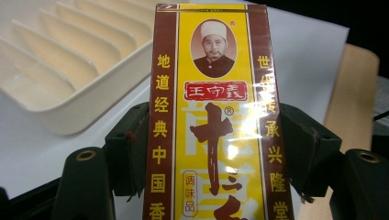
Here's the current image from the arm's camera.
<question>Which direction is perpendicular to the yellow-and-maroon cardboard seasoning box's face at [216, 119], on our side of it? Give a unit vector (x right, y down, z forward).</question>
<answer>x=0.02, y=-0.30, z=-0.95</answer>
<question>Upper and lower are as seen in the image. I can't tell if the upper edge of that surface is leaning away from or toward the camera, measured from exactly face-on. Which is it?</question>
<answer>Away</answer>
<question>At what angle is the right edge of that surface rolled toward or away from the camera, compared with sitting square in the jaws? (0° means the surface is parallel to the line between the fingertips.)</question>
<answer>1 deg away</answer>
